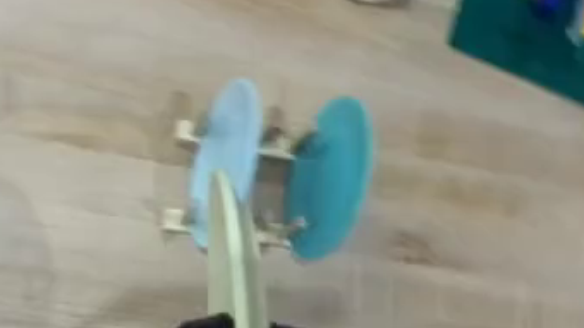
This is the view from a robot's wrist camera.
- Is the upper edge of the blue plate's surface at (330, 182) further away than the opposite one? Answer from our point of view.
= Yes
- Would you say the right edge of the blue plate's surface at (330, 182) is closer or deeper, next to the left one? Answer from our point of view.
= Closer
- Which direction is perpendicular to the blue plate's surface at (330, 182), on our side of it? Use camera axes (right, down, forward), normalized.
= x=-0.88, y=-0.25, z=-0.40
